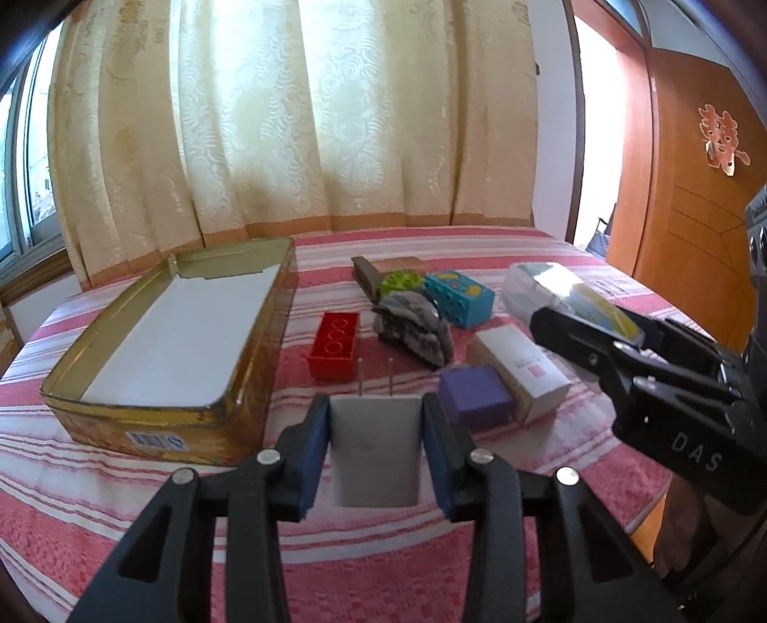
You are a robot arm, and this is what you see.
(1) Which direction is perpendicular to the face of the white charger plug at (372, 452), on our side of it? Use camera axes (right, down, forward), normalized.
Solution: x=0.01, y=-0.16, z=-0.99
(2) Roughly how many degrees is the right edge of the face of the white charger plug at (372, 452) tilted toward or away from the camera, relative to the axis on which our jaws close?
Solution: Toward the camera by 2 degrees
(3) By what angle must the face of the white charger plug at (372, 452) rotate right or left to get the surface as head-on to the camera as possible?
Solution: Turn it right by 2 degrees
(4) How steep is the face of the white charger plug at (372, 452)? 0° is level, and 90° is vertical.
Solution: 50 degrees
